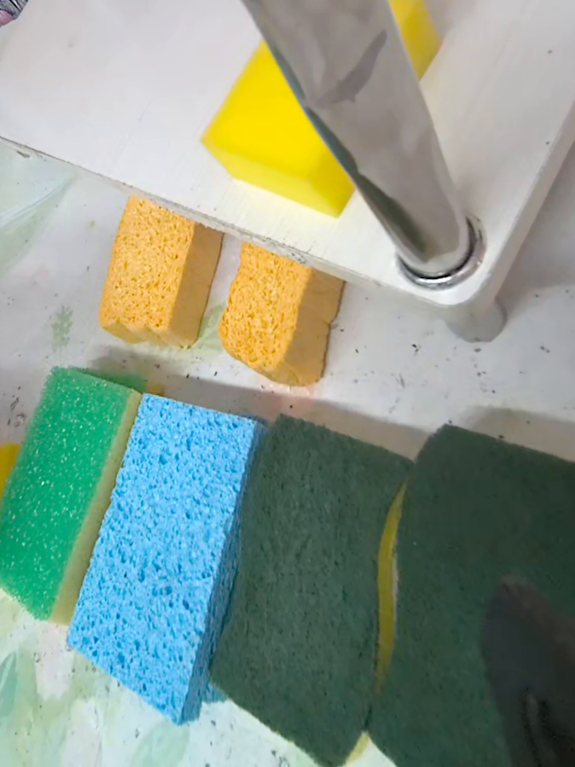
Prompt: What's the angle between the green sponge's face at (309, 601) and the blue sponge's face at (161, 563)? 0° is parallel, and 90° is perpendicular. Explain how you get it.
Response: Normal (right, down, forward): (-0.42, -0.29, -0.86)
Other normal: (-0.46, -0.28, -0.84)
Result: 2°

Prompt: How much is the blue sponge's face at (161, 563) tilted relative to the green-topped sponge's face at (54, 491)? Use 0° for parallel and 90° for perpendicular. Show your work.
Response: Normal (right, down, forward): (-0.46, -0.28, -0.84)
Other normal: (-0.45, -0.28, -0.85)
Result: 1°

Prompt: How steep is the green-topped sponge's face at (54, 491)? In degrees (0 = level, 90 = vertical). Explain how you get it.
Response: Normal (right, down, forward): (-0.45, -0.28, -0.85)
Up: (-0.46, -0.28, -0.84)
Result: 1°

